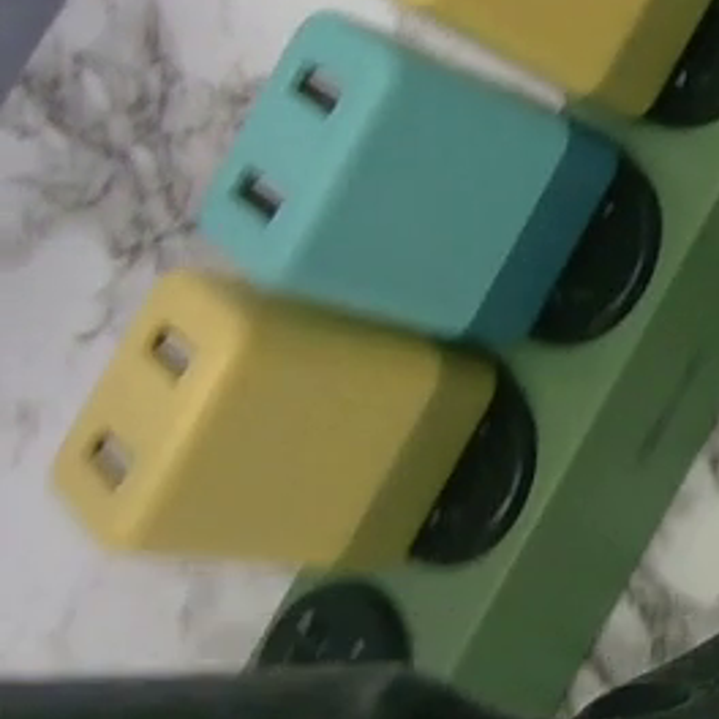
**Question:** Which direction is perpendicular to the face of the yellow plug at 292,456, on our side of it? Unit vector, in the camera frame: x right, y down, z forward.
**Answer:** x=0.41, y=0.43, z=-0.81

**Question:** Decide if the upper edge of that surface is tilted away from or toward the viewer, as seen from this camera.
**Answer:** Toward the viewer.

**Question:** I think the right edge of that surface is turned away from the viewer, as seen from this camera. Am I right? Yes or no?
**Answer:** Yes.

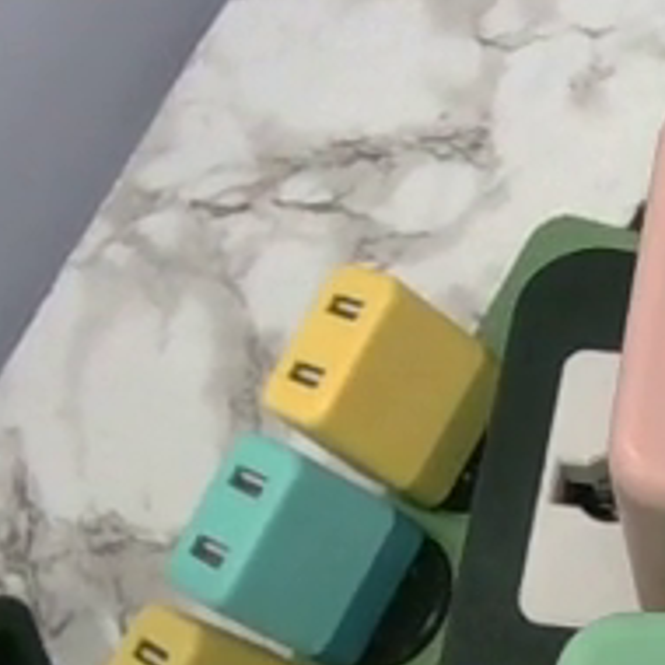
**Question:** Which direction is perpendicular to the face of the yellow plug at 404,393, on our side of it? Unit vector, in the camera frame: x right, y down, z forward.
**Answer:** x=0.54, y=0.16, z=-0.83

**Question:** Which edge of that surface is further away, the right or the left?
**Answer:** The right edge.

